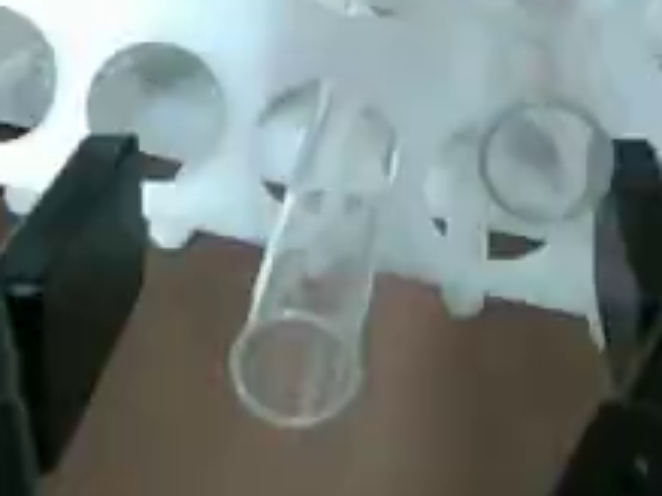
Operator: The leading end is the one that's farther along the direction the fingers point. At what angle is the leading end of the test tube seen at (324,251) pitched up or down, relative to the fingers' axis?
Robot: Up by 9 degrees
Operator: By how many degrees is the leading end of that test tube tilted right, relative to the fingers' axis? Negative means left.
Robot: 3
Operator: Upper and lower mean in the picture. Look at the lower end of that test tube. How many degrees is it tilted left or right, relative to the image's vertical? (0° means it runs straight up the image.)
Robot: Left by 14 degrees
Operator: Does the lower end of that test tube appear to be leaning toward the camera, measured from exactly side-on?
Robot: Yep
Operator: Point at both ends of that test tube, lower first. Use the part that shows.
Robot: (281,427) and (363,92)
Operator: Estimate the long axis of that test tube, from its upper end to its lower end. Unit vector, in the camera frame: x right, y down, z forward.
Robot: x=-0.14, y=0.59, z=-0.79
